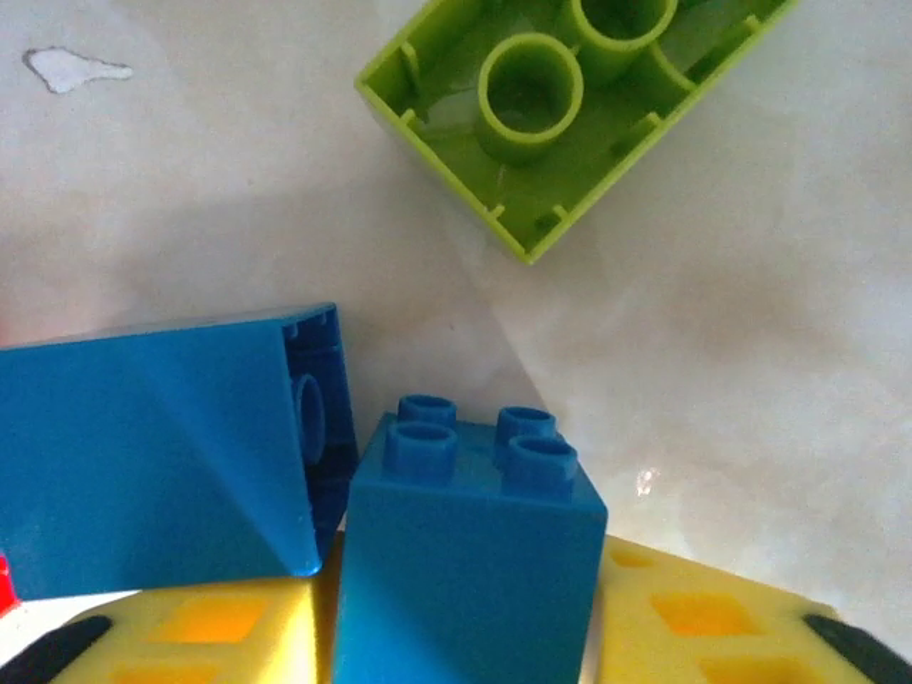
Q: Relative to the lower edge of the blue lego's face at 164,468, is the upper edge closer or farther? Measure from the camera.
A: closer
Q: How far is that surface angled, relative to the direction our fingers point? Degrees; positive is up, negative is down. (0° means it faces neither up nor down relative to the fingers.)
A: 18
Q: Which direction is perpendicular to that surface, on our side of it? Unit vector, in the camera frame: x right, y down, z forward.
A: (0.02, 0.13, -0.99)
